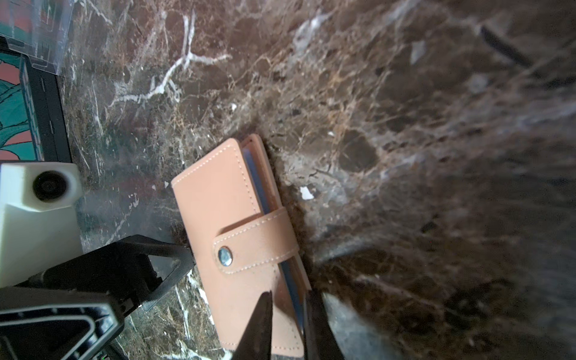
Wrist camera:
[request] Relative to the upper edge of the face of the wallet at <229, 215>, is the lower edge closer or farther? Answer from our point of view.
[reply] farther
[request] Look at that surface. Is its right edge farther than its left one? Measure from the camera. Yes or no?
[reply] no
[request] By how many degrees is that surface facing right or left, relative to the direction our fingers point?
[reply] left by 33 degrees
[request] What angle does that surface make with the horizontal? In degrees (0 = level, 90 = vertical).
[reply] 5 degrees
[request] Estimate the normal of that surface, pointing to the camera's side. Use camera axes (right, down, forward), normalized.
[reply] [-0.51, 0.08, -0.86]
